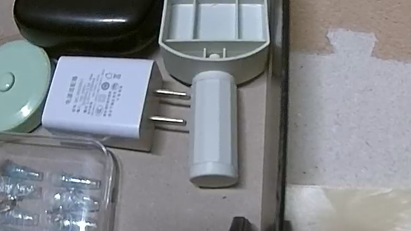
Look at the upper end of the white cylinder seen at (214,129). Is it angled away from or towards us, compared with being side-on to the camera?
away
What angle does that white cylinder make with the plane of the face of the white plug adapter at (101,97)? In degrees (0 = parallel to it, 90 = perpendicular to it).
3°
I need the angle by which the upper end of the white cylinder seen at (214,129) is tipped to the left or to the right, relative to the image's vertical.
3° right
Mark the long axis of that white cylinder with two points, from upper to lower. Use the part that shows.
(217,70) and (211,187)
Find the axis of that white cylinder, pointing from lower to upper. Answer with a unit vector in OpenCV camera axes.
(0.06, -0.92, 0.39)
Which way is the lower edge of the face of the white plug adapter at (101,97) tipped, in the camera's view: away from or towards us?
towards
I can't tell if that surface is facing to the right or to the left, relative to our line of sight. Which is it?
left
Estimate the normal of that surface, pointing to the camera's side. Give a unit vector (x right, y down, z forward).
(-0.11, -0.35, -0.93)
